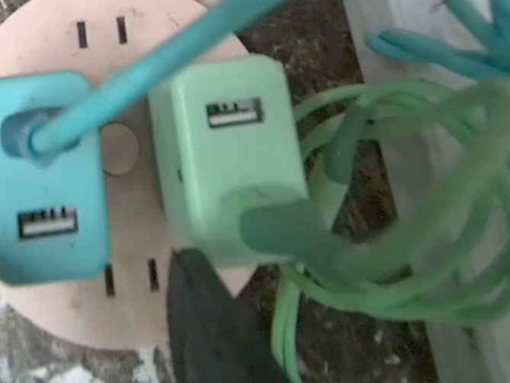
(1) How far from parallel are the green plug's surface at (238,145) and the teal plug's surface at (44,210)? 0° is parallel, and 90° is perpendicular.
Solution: 3°
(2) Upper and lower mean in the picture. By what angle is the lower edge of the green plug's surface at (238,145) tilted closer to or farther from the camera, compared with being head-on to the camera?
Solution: farther from the camera by 3°
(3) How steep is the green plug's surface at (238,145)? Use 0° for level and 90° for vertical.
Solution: 2°
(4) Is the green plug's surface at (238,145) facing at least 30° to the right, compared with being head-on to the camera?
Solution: nope
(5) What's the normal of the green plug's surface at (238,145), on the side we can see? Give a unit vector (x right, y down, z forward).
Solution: [0.36, 0.11, -0.92]
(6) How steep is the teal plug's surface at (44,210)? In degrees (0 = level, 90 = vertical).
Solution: 5°
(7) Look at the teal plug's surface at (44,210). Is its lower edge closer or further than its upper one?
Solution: further
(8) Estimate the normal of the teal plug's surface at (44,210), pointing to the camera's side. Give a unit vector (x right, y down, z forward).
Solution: [0.39, 0.16, -0.91]
